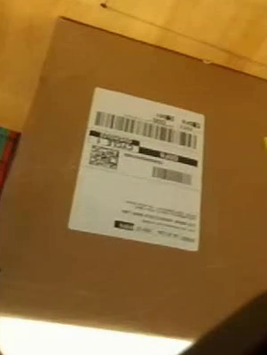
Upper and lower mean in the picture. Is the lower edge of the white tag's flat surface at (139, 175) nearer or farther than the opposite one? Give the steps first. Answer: Normal (right, down, forward): (0.23, -0.59, -0.77)
Result: nearer
